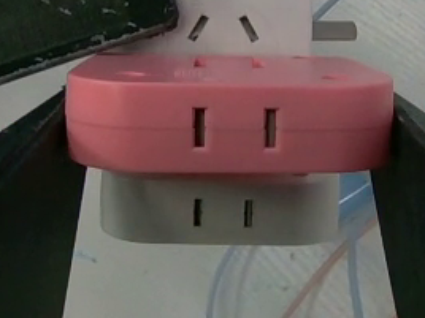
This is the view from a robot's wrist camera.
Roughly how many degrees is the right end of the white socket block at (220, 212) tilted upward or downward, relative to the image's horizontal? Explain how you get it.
Ends: right (339, 215); left (99, 208)
Result: downward by 2°
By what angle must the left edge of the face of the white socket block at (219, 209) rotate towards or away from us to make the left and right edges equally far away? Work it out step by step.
Normal (right, down, forward): x=-0.03, y=0.31, z=-0.95
Result: turn it towards us by 1°
